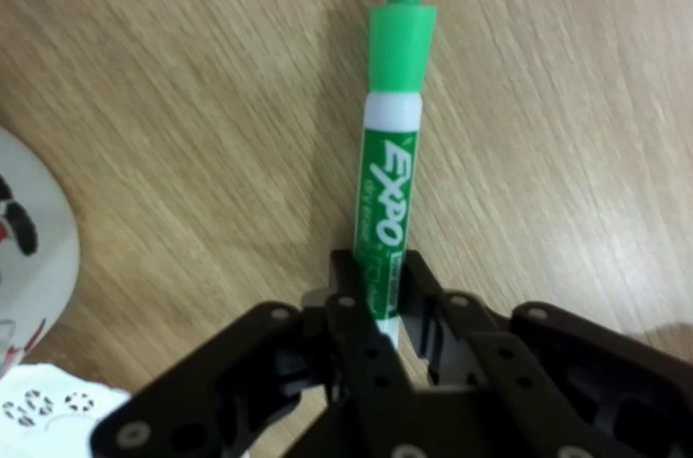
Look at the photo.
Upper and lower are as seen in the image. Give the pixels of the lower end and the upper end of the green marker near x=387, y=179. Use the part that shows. x=375, y=343 and x=400, y=0
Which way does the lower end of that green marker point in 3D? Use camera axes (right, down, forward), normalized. (-0.04, 0.93, 0.36)
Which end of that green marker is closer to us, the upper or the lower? upper
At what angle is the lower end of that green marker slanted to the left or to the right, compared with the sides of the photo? 4° left
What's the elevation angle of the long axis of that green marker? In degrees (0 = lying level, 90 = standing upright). 2°
